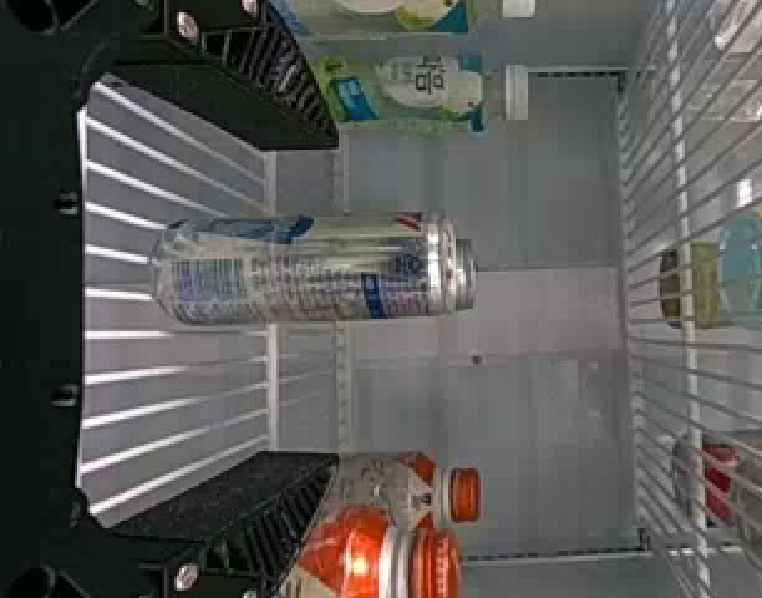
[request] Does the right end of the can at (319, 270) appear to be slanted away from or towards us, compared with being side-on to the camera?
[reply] Towards us.
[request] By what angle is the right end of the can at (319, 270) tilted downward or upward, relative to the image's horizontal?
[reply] Upward by 3 degrees.
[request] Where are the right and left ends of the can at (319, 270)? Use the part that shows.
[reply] (458, 261) and (154, 280)
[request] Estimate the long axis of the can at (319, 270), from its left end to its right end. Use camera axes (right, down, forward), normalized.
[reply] (0.98, -0.06, -0.21)
